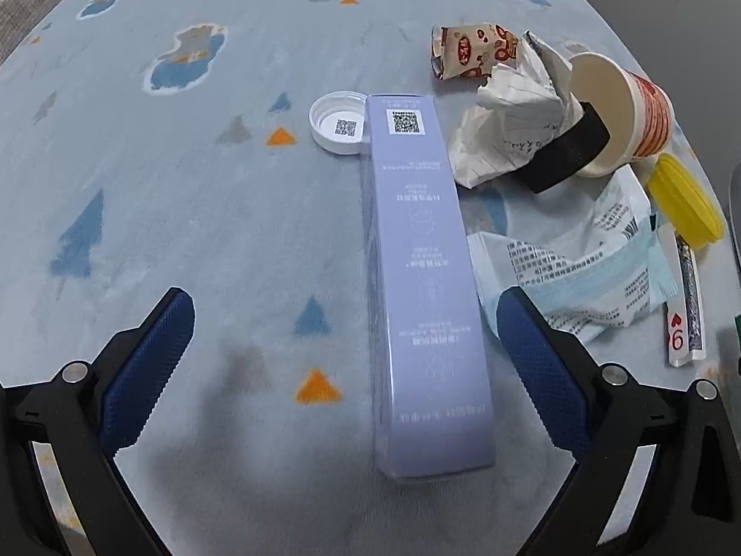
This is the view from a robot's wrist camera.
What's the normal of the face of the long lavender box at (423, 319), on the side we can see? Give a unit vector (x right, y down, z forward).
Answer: (0.06, -0.38, -0.92)
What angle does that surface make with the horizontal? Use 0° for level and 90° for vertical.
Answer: 2°
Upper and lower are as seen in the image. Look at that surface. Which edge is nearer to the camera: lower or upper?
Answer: the lower edge
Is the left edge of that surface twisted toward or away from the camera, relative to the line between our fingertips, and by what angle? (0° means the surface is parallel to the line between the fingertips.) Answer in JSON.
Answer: {"direction": "away", "degrees": 1}
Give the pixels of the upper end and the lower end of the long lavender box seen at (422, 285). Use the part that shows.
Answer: (393, 91) and (439, 477)
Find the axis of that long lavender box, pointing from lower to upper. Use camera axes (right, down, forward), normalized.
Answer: (-0.06, -0.92, 0.38)
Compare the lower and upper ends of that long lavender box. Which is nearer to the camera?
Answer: the lower end
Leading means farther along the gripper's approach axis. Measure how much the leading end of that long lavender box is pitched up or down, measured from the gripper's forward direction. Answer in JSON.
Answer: {"direction": "up", "degrees": 40}
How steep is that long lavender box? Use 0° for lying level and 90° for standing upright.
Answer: 1°
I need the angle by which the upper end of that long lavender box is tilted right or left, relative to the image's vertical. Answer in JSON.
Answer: {"direction": "left", "degrees": 7}
